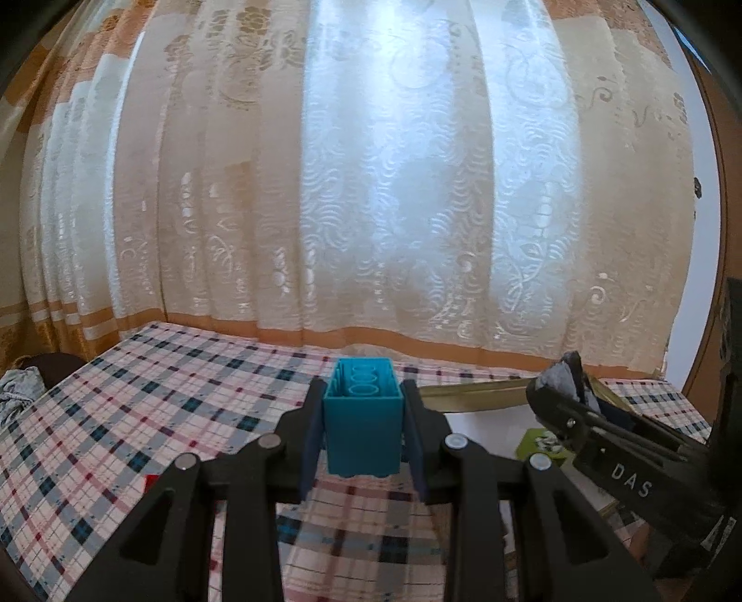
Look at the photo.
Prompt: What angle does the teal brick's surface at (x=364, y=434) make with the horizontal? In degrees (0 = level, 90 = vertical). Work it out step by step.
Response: Normal (right, down, forward): [0.04, 0.17, -0.99]
Up: [0.08, -0.95, -0.32]
Result: 81 degrees

